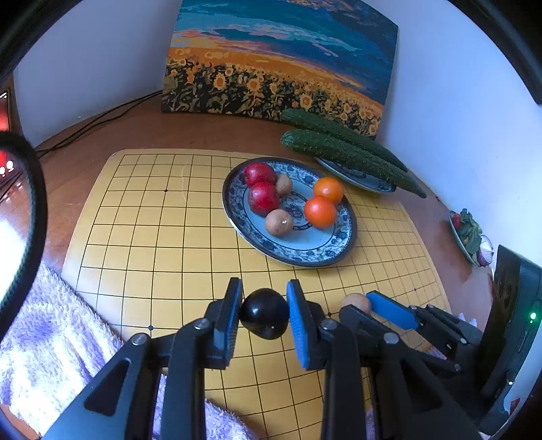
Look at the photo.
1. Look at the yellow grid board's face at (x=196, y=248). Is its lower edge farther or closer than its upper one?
closer
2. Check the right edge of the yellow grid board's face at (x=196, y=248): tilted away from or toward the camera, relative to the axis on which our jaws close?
away
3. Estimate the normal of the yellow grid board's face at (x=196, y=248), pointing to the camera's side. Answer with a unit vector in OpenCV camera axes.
x=0.28, y=-0.62, z=-0.73
